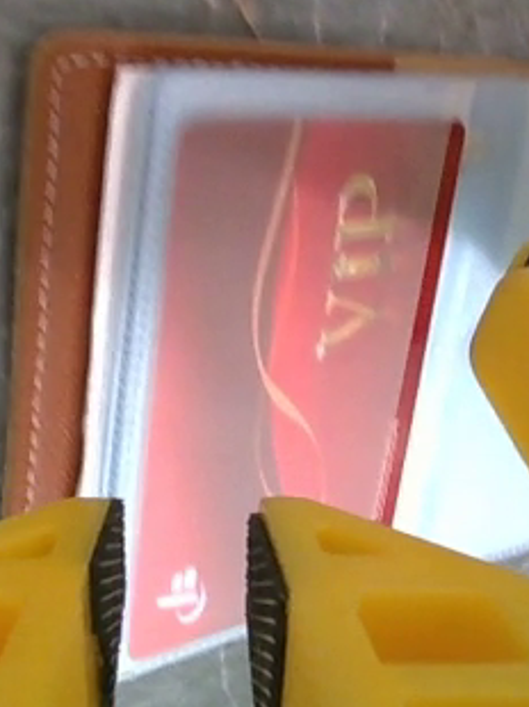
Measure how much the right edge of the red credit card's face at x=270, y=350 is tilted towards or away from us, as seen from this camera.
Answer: 38° away
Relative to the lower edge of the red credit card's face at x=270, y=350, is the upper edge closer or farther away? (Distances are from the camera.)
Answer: Closer
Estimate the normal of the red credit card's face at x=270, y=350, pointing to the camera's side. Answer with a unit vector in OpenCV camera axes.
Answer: [0.56, 0.40, -0.72]
